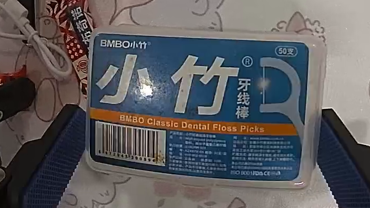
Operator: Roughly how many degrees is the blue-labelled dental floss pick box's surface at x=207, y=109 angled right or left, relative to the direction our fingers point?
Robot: left by 9 degrees
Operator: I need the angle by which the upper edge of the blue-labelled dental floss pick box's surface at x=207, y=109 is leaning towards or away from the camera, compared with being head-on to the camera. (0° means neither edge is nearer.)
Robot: towards the camera by 8 degrees
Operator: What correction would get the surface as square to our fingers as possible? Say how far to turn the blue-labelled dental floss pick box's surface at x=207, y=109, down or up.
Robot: turn it down by 22 degrees
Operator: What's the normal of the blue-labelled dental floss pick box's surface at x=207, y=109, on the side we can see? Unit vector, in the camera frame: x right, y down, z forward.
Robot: x=-0.18, y=0.12, z=-0.98
